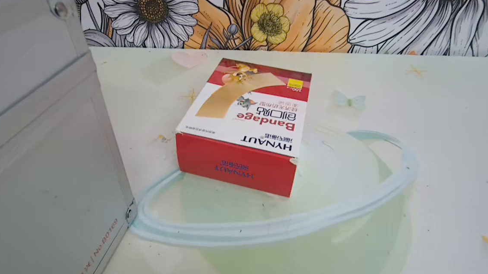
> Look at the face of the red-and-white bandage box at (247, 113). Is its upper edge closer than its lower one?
no
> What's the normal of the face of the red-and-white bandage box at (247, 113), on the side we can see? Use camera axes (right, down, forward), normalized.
(0.04, -0.76, -0.65)
